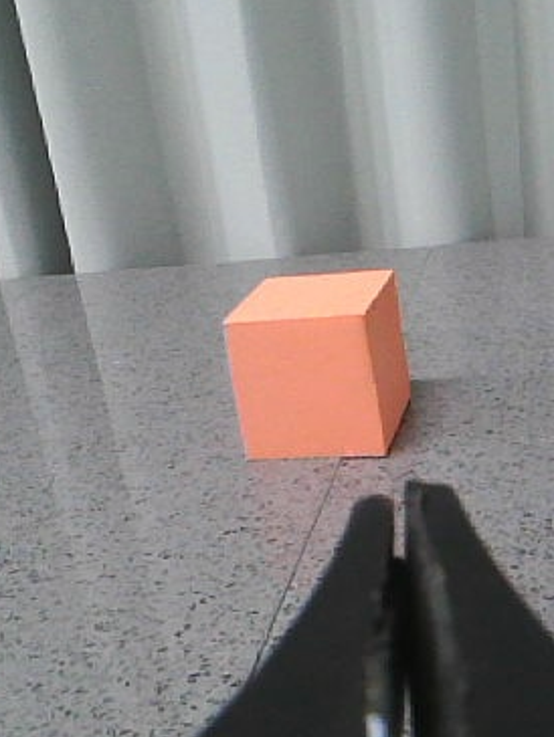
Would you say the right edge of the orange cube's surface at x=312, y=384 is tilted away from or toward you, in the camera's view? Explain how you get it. Normal (right, down, forward): (-0.27, 0.39, -0.88)
Result: toward me
